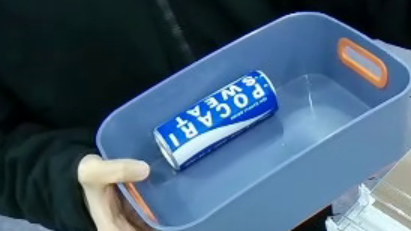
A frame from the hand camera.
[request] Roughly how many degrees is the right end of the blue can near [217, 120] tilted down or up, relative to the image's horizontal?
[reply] 31 deg up
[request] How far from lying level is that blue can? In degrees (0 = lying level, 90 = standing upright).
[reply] 2 deg
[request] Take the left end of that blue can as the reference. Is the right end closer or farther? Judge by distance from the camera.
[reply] farther
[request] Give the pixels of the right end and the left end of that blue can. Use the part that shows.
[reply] [273, 87] and [162, 155]
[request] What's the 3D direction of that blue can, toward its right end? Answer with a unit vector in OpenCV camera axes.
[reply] [0.83, -0.51, 0.20]
